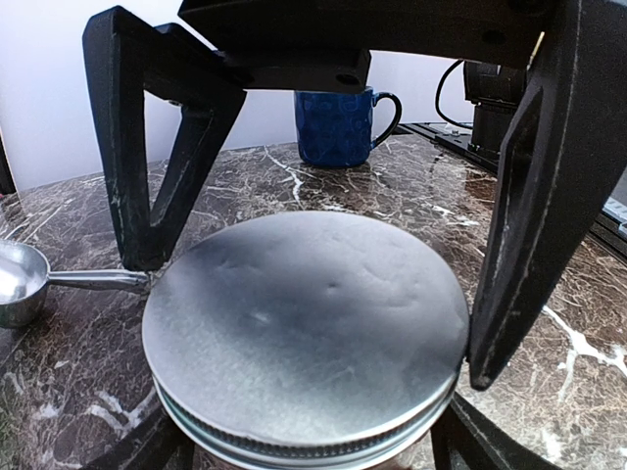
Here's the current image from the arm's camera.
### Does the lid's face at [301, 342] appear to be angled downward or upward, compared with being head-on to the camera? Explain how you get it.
Normal (right, down, forward): (-0.03, -0.82, -0.57)
Result: up

